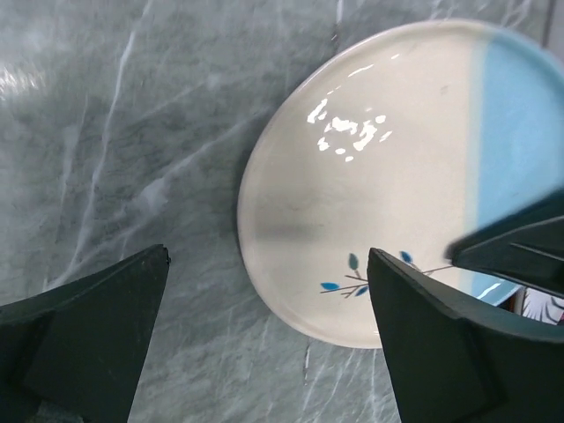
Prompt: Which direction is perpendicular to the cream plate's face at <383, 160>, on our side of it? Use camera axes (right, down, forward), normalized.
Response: (0.21, 0.40, -0.89)

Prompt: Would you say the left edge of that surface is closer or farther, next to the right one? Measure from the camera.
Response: Closer

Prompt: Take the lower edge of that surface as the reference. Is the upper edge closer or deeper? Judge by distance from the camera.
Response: Closer

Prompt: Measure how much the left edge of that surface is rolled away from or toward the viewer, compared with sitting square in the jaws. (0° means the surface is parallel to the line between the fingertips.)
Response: 12° toward

